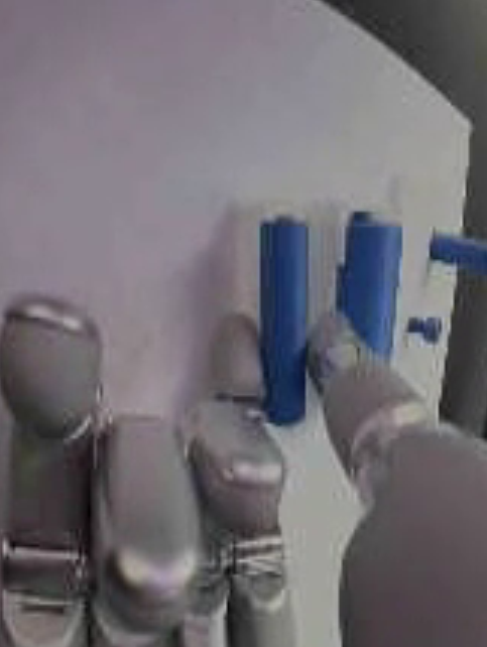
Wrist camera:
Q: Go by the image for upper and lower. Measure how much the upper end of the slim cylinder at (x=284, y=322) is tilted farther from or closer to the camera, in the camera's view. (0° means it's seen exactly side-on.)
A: Closer by 13 degrees
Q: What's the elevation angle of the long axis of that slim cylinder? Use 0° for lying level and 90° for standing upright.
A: 1 degree
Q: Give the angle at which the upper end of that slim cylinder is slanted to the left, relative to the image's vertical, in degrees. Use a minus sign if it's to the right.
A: 0
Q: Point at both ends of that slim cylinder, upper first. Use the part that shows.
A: (x=285, y=219) and (x=284, y=424)
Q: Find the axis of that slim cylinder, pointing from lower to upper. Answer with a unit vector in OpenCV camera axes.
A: x=-0.03, y=-0.98, z=-0.21
